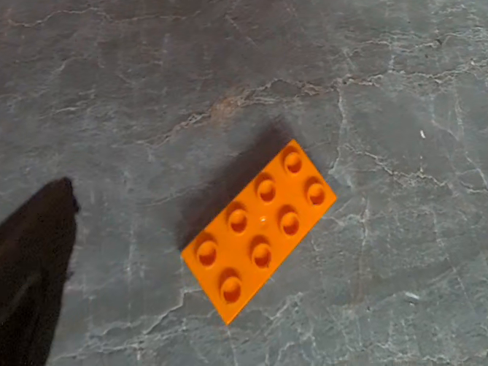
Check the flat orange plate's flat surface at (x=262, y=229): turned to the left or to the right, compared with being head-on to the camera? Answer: to the right
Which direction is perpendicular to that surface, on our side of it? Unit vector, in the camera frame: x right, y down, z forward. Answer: [0.11, -0.09, -0.99]
